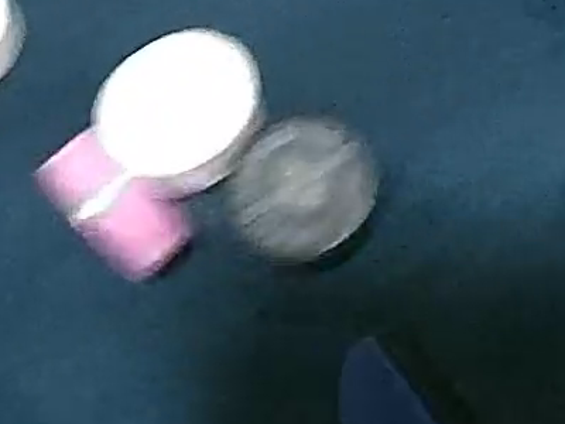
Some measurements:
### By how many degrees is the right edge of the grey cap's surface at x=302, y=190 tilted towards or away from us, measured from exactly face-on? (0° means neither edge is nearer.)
towards by 8 degrees

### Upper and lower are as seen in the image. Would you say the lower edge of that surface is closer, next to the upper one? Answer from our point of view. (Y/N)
Y

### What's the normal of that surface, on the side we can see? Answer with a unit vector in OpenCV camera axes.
[-0.15, -0.24, -0.96]

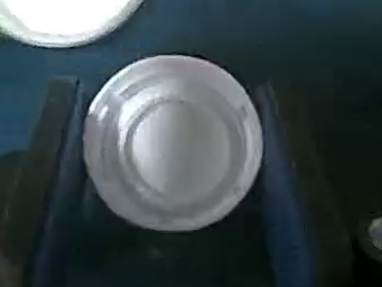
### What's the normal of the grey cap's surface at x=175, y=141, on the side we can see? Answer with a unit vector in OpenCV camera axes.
[-0.08, 0.03, -1.00]

